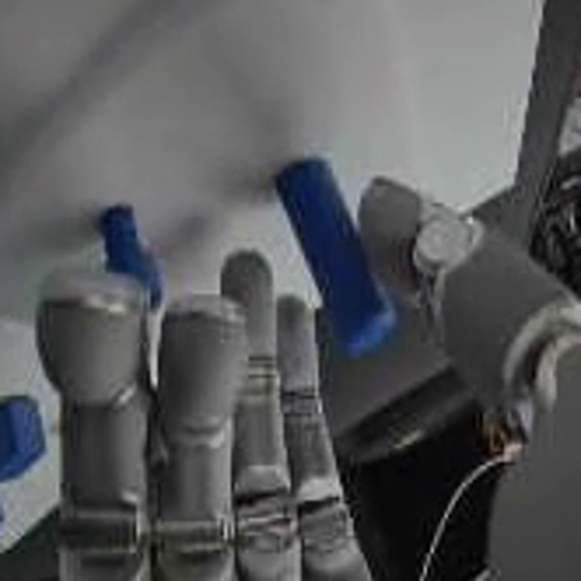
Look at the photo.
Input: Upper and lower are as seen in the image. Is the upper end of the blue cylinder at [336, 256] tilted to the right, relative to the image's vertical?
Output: no
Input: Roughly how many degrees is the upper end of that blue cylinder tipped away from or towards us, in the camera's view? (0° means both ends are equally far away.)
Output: away from us by 27 deg
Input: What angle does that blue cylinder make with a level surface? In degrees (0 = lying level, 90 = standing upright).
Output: 87 deg
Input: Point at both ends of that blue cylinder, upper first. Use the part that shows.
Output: [295, 164] and [376, 346]
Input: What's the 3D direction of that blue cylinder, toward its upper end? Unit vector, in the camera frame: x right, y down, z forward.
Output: (-0.41, -0.80, 0.43)
